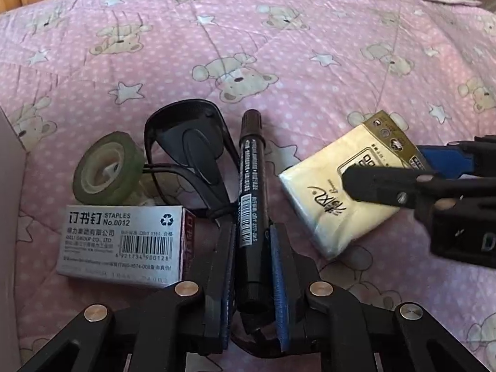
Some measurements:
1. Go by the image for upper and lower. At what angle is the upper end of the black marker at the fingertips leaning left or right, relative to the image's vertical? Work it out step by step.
Ends: upper [250, 109]; lower [255, 316]
Result: 1° left
